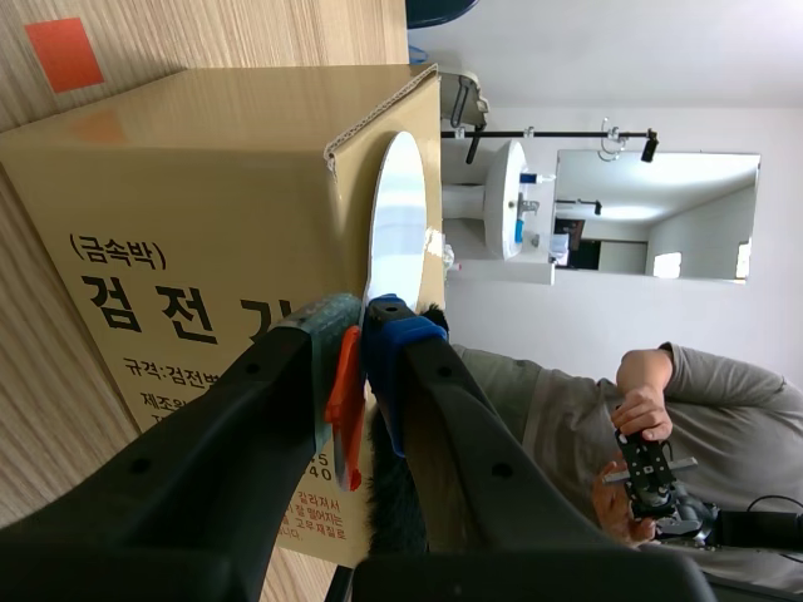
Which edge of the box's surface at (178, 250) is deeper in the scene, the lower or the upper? Lower
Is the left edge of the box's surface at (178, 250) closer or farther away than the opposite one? Farther away
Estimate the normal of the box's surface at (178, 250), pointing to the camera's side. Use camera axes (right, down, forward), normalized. (-0.30, 0.56, -0.77)
